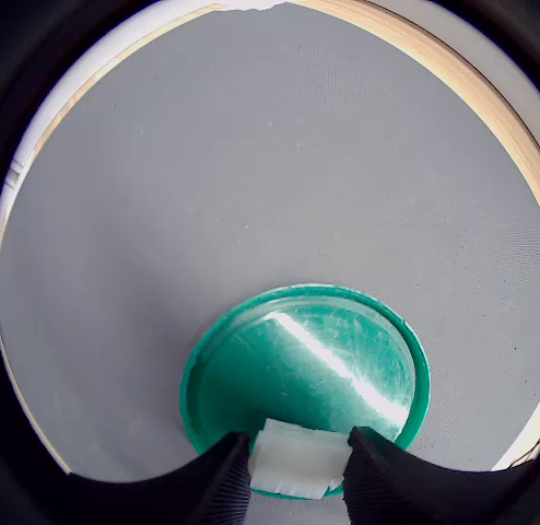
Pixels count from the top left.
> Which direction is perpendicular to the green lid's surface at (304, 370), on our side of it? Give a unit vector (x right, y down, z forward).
[0.00, -0.10, -1.00]
